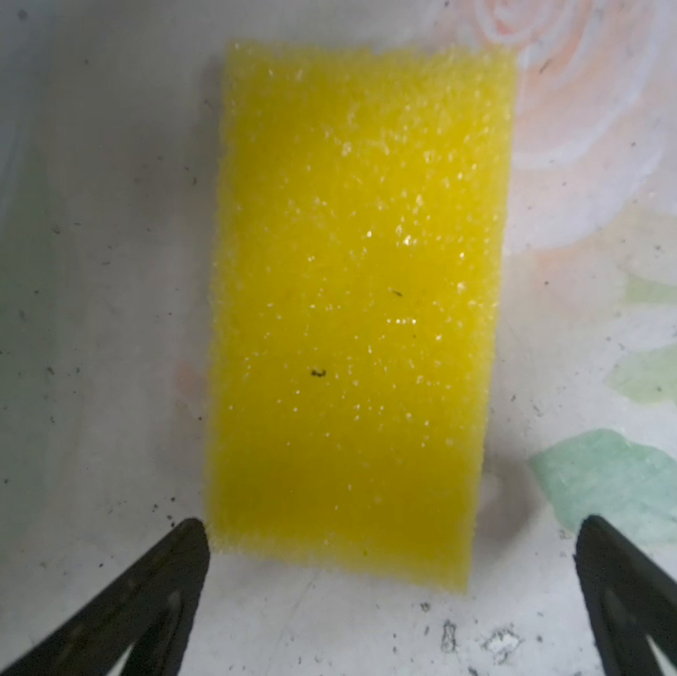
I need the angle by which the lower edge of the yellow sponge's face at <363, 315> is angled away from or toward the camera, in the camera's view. 3° away
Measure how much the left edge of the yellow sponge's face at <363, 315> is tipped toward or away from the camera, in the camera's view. 9° away
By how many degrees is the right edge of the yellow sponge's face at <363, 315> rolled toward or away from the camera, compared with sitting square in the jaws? 5° toward
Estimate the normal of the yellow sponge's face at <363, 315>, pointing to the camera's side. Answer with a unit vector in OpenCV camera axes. [-0.22, 0.11, -0.97]
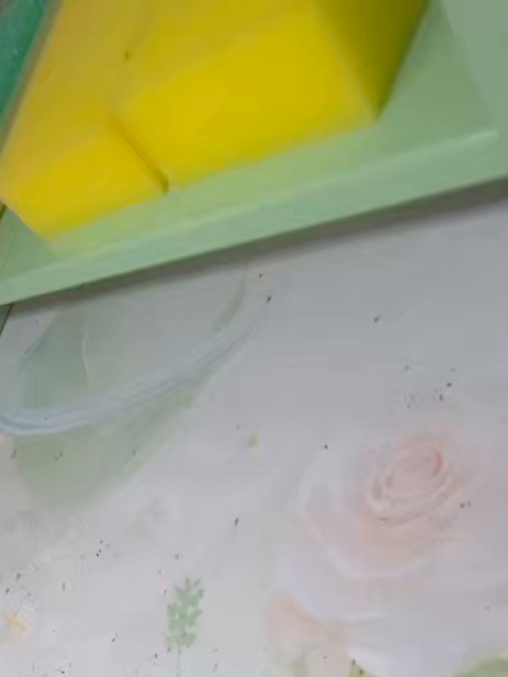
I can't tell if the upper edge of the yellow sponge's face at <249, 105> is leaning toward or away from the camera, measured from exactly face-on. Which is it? toward
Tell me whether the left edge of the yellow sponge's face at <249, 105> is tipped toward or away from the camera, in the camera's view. away
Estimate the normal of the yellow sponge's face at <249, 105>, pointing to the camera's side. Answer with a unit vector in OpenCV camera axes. [-0.37, 0.82, -0.44]
